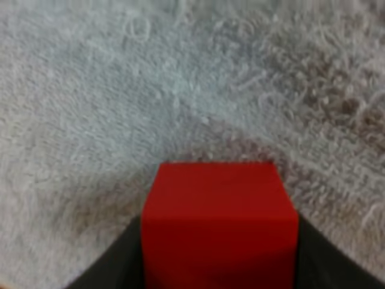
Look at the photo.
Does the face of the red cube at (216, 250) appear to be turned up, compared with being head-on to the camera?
no
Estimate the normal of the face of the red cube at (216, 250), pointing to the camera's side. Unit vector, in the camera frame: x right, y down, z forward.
(-0.05, 0.25, -0.97)
